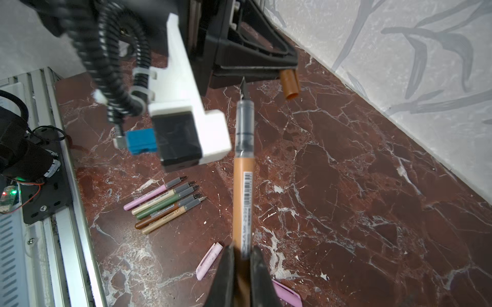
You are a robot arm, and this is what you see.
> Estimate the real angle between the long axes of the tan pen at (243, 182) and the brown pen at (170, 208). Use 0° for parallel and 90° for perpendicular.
63°
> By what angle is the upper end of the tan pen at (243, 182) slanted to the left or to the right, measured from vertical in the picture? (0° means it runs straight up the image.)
right by 1°
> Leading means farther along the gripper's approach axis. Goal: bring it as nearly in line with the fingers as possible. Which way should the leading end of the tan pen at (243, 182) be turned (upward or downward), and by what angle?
turn it down by 57°
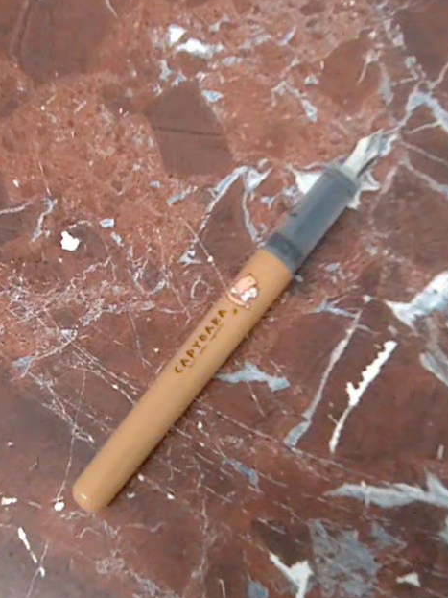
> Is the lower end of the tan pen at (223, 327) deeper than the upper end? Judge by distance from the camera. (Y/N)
N
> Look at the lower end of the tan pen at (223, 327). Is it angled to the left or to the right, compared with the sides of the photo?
left
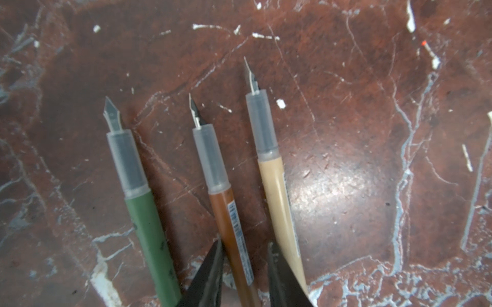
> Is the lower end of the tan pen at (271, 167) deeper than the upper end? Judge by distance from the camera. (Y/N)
Y
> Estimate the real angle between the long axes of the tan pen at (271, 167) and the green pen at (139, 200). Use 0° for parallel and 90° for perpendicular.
2°
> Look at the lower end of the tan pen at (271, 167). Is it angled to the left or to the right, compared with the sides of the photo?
right
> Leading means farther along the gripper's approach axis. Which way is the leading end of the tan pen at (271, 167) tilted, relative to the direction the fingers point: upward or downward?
up
